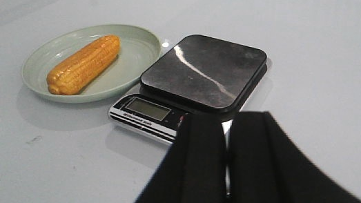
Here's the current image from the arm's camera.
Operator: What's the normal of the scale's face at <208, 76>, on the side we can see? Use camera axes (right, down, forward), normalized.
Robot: (-0.09, -0.76, -0.65)
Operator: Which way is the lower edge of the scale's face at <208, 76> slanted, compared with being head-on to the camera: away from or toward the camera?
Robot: Toward the camera.
